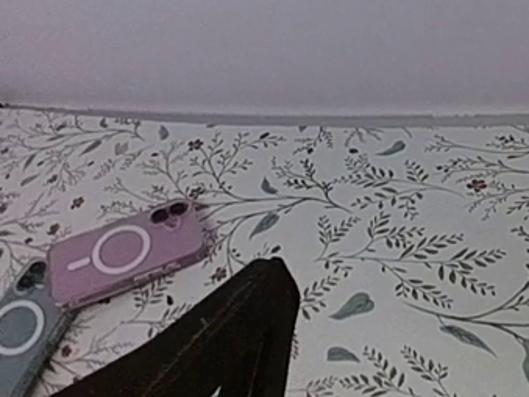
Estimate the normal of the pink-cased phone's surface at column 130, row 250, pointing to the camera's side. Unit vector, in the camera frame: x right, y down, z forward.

(-0.22, -0.71, -0.67)

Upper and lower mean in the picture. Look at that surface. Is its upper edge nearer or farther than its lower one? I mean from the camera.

farther

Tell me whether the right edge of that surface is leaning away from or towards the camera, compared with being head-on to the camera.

towards

